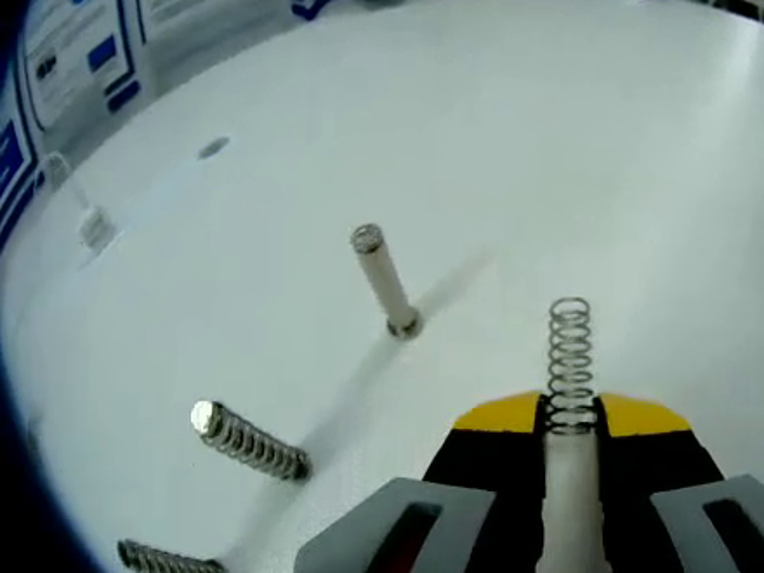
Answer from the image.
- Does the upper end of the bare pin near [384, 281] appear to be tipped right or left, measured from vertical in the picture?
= Left.
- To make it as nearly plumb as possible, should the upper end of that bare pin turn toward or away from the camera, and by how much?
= 0 deg.
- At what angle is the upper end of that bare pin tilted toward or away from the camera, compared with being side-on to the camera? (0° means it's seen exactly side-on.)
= Toward by 49 deg.
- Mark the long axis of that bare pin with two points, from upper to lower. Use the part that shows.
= [359, 226] and [412, 335]
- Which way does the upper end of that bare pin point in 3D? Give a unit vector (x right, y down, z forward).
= [-0.30, -0.60, -0.74]
